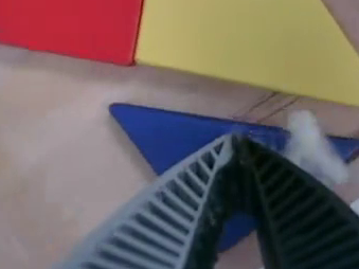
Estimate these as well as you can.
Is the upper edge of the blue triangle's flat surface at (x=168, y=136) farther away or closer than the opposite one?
Closer

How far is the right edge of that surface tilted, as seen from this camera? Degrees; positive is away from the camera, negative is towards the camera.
-11

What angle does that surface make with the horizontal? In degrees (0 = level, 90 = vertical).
2°

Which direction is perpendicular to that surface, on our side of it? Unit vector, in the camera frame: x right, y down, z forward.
[-0.17, 0.18, -0.97]

